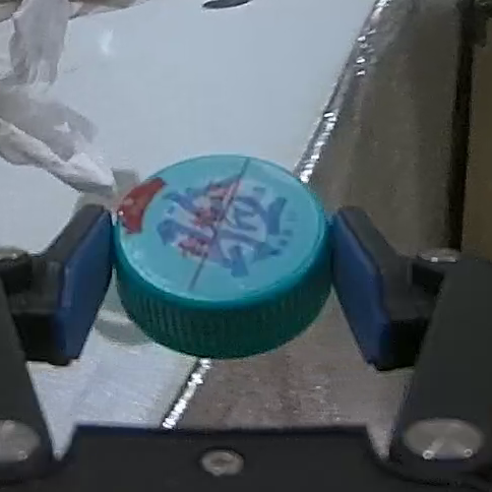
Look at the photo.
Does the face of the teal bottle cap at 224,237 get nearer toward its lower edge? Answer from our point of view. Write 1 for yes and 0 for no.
1
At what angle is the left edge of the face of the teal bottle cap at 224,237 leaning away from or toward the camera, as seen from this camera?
5 degrees away from the camera
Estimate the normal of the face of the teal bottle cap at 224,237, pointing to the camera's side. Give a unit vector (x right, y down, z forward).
[-0.04, -0.63, -0.77]
